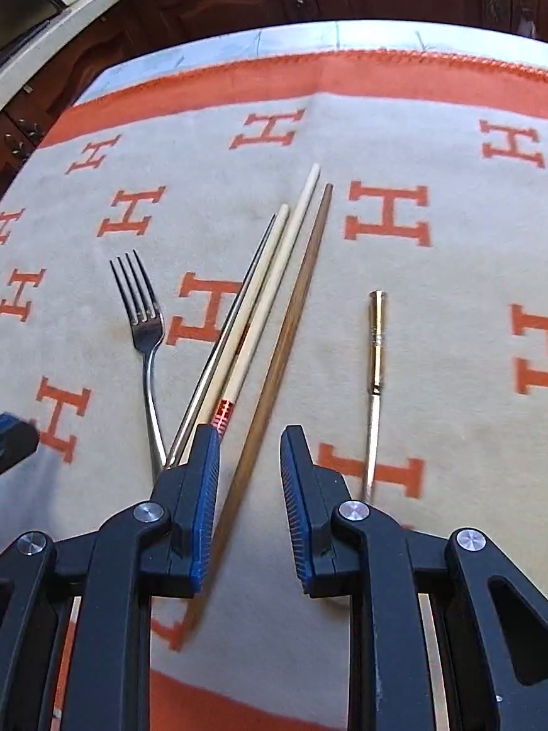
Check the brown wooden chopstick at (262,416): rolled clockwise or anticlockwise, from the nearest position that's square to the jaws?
clockwise
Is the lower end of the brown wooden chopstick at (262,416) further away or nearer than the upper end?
nearer
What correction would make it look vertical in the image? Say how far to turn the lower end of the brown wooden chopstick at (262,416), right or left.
turn it 17 degrees right
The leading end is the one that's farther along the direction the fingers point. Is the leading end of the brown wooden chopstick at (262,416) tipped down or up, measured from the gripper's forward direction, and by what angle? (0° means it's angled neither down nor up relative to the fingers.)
58 degrees up
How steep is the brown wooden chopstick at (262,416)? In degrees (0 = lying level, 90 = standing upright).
0 degrees
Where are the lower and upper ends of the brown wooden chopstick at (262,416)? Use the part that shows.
(185,643) and (330,183)
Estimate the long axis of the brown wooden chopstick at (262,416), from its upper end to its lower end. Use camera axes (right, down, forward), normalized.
[-0.28, 0.92, -0.26]
